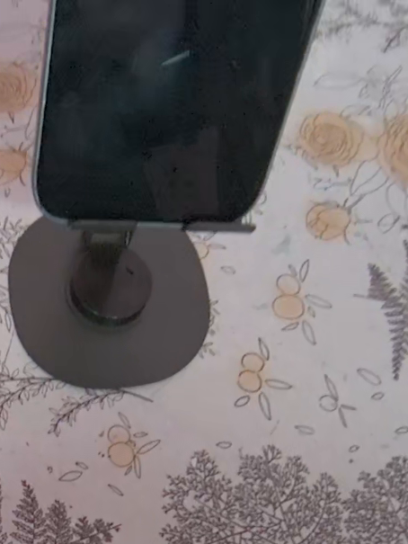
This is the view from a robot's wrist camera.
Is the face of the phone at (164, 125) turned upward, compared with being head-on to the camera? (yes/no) No
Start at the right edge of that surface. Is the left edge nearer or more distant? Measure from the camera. Nearer
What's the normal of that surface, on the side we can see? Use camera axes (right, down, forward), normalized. x=0.30, y=0.36, z=-0.88
